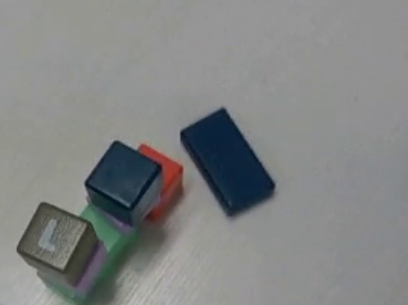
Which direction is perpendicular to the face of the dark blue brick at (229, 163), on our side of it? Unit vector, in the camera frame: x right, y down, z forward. [0.06, -0.39, -0.92]
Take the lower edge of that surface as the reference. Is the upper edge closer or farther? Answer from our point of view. Farther.
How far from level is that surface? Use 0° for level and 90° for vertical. 2 degrees.
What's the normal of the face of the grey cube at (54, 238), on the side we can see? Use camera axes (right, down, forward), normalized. [0.04, -0.39, -0.92]
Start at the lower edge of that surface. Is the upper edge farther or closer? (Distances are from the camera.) Farther.
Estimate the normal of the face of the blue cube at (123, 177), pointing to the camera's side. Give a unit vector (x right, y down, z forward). [0.04, -0.40, -0.91]
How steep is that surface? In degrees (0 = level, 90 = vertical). 1 degree.
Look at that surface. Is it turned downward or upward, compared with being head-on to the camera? Up.
